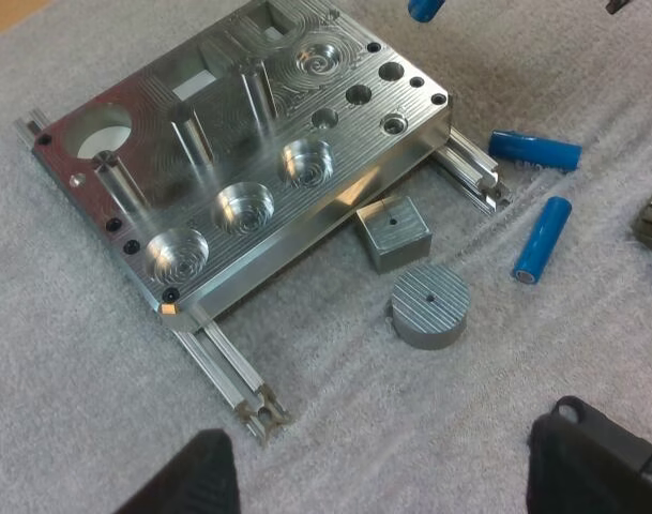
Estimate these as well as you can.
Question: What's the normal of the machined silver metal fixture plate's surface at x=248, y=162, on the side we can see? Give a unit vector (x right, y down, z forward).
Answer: [-0.10, -0.47, -0.88]

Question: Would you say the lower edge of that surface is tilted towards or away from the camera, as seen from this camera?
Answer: Towards.

